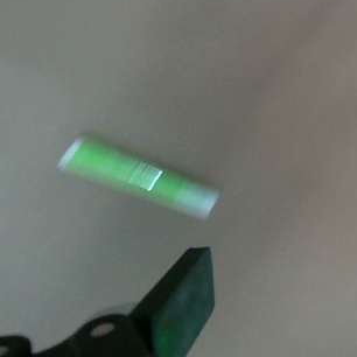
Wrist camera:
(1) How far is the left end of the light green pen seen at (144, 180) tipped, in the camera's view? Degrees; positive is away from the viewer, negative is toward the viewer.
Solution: -9
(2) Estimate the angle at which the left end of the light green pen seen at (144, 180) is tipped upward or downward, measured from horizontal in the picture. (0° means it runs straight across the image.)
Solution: up by 20°
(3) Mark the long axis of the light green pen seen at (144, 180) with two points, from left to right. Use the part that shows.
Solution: (66, 151) and (214, 205)
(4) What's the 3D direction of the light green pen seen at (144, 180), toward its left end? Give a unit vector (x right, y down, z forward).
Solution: (-0.90, -0.39, -0.20)
